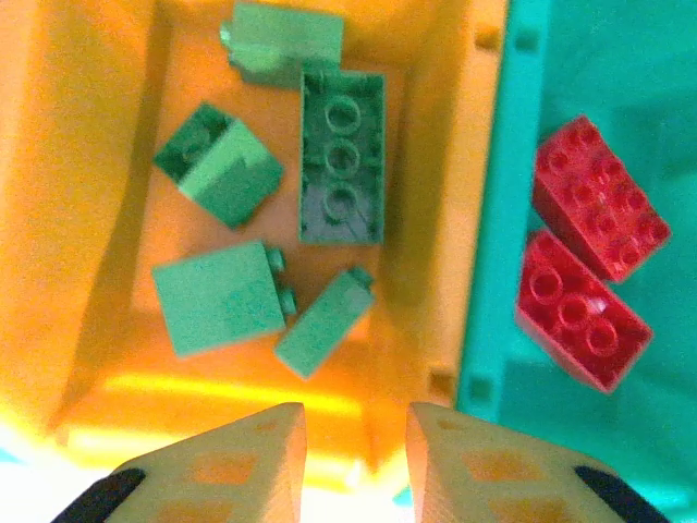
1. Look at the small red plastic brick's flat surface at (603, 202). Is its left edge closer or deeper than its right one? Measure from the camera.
closer
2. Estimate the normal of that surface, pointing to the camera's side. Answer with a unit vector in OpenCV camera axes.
x=0.12, y=-0.07, z=-0.99
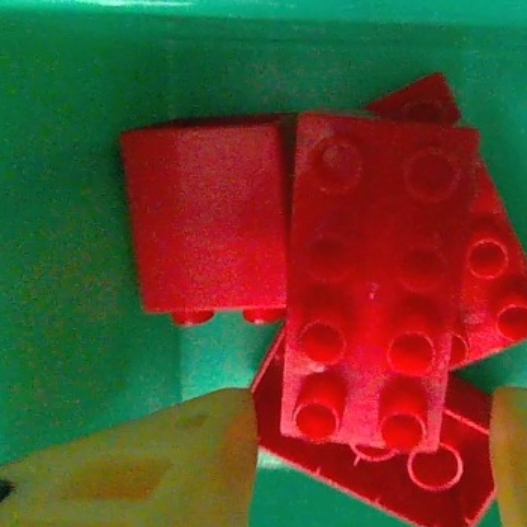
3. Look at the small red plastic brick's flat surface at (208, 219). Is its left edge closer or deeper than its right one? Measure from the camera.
deeper
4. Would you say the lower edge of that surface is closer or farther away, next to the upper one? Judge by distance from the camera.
farther away
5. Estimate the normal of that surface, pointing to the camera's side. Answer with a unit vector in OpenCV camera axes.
x=-0.21, y=0.29, z=-0.93
